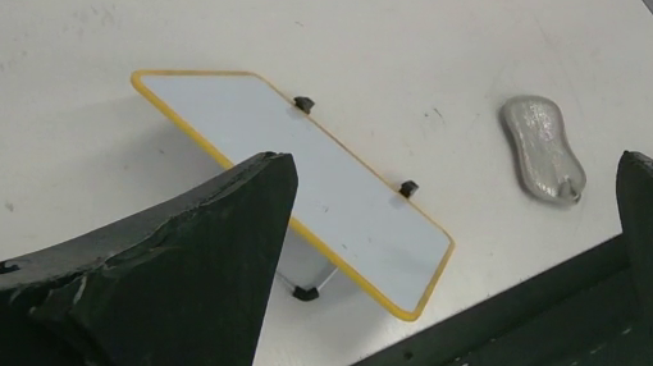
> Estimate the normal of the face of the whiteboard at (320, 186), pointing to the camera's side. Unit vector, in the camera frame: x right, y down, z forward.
[0.55, -0.75, -0.37]
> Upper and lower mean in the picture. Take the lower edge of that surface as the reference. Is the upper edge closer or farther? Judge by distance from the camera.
Farther
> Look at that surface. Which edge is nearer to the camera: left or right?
Left
